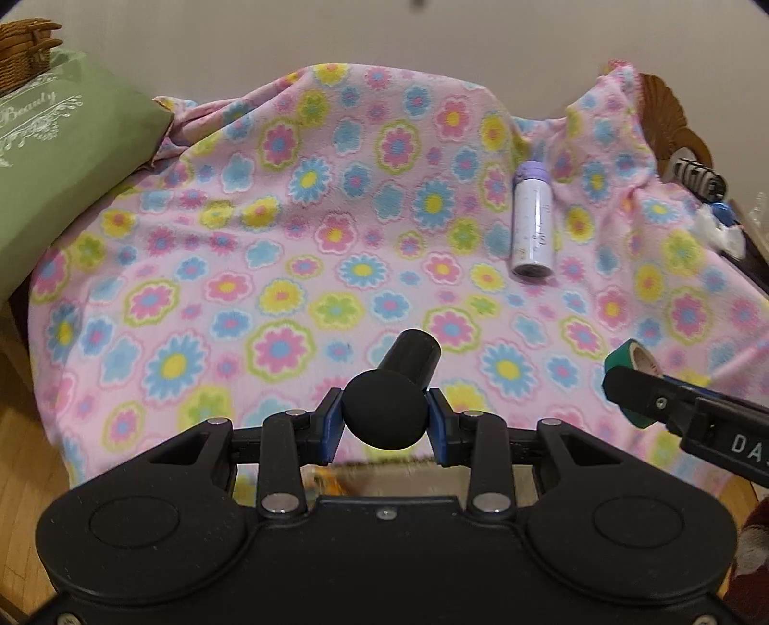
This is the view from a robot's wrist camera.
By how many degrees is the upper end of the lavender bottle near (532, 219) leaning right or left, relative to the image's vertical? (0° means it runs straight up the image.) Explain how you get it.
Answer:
Ends: upper (530, 160); lower (531, 278)
Result: 0°.
